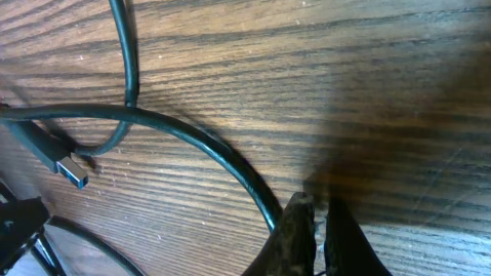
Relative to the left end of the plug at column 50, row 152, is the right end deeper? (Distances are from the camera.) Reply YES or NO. NO
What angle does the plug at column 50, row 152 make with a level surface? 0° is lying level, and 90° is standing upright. 0 degrees
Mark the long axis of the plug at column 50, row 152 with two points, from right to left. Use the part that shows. column 86, row 184 and column 10, row 117
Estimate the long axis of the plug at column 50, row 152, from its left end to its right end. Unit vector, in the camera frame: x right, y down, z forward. x=0.74, y=0.66, z=-0.10
